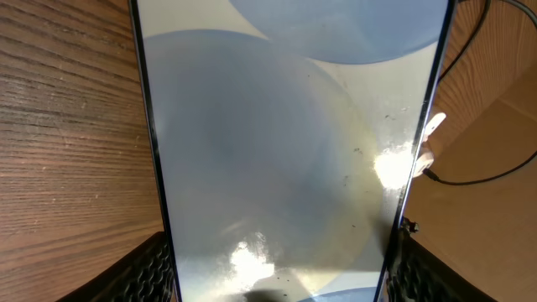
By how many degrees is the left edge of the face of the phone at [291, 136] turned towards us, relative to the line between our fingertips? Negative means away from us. -2
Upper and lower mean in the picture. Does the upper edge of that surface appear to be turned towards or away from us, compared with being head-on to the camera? Towards us
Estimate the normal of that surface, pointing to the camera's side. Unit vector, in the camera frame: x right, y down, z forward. (-0.04, 0.37, -0.93)
